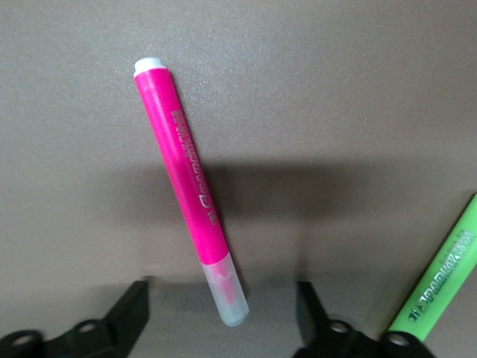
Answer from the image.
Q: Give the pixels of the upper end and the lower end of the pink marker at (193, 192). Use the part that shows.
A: (147, 58) and (238, 323)
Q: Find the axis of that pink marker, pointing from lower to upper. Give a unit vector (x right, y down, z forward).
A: (-0.28, -0.94, -0.21)
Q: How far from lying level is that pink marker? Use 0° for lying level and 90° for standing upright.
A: 0°
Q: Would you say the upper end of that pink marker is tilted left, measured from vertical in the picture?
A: yes
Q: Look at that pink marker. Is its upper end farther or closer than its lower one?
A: closer
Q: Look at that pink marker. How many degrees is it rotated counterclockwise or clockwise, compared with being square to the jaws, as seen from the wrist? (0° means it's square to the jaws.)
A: counterclockwise by 15°
